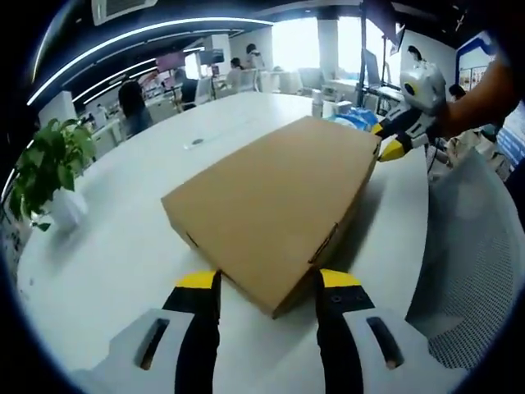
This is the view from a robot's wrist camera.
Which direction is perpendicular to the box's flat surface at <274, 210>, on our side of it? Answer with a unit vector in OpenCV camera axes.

x=-0.06, y=-0.71, z=-0.71

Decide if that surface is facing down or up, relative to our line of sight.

Up

